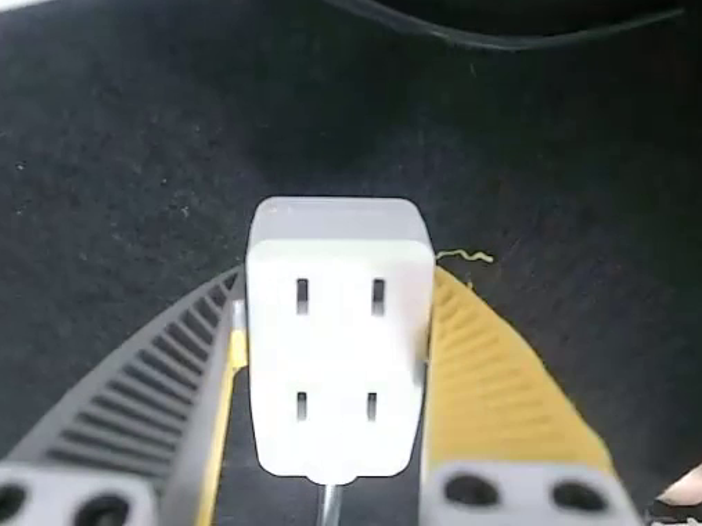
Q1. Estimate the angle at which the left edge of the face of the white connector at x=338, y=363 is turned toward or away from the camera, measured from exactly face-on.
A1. 5° toward the camera

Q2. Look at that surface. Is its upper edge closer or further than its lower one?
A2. closer

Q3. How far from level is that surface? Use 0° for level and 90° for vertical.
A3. 7°

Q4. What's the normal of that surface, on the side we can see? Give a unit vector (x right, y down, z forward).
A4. (0.09, 0.53, -0.84)

